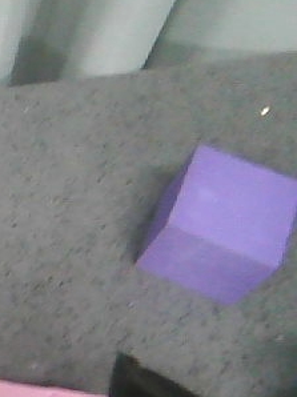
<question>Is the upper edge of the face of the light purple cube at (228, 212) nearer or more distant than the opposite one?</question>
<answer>more distant</answer>
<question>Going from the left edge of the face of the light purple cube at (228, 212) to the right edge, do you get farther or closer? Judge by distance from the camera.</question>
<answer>farther</answer>
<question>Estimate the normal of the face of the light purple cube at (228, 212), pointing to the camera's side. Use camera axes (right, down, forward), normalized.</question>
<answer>[0.32, -0.50, -0.81]</answer>
